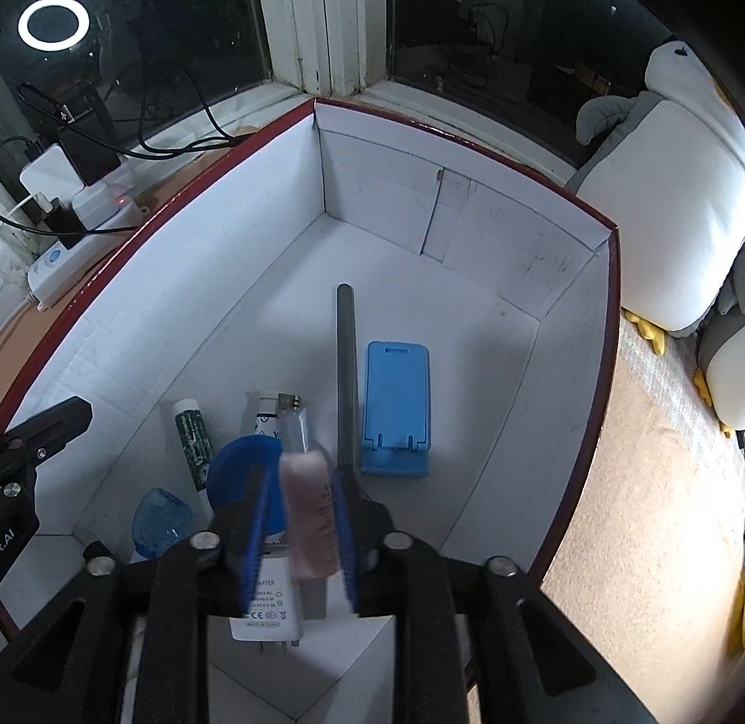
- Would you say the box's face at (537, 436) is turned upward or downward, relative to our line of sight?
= Upward.
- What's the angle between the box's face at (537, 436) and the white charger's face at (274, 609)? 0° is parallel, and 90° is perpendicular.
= 79°.
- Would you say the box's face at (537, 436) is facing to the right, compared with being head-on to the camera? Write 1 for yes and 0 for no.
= 0
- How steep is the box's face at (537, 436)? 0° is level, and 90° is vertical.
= 87°.
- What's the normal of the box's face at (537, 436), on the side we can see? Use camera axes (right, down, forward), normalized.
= (-0.86, -0.48, 0.17)
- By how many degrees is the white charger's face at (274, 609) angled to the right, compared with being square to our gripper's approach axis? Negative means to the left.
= -4
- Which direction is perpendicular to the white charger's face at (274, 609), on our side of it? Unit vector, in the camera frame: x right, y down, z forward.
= (0.15, -0.22, -0.96)
